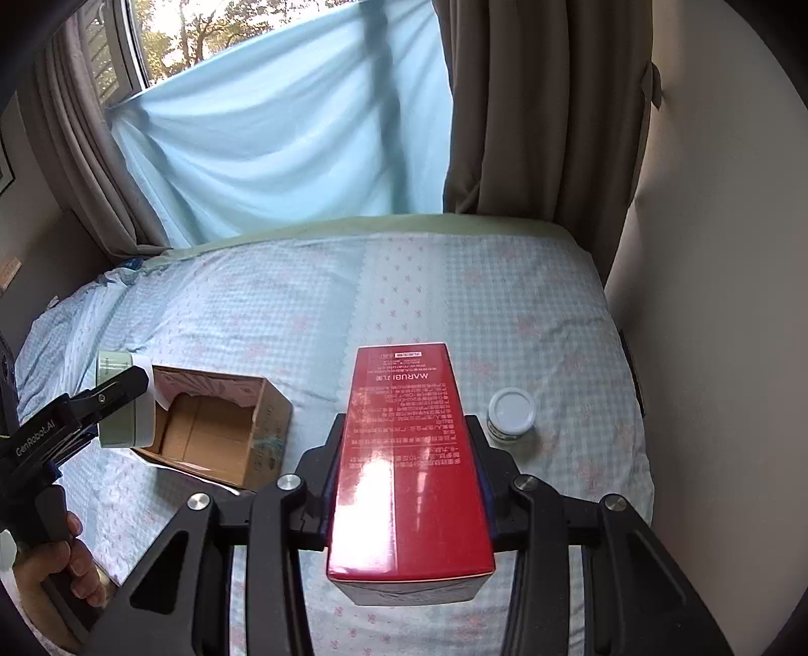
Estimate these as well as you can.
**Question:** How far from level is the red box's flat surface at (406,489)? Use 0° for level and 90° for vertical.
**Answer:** 28°.

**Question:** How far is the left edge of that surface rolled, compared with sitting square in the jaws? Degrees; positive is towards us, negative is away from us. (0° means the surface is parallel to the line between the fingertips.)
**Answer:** -3

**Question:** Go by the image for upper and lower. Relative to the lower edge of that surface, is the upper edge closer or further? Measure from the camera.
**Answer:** Further.

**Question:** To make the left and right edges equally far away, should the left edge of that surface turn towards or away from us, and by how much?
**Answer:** Turn it 4° towards us.

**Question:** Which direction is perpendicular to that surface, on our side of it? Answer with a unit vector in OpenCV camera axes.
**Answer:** [-0.06, -0.89, -0.45]

